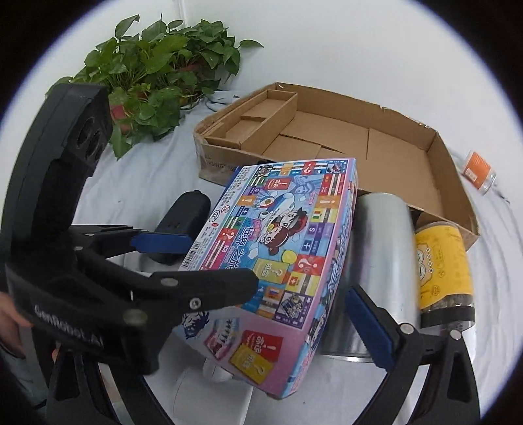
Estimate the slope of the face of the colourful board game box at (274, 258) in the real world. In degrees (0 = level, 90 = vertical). 19 deg
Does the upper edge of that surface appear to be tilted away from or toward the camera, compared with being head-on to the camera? away
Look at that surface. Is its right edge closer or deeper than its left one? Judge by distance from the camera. closer
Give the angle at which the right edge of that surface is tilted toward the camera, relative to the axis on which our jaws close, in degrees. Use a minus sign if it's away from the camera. 21
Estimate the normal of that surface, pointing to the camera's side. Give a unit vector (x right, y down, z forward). [-0.36, -0.65, -0.67]
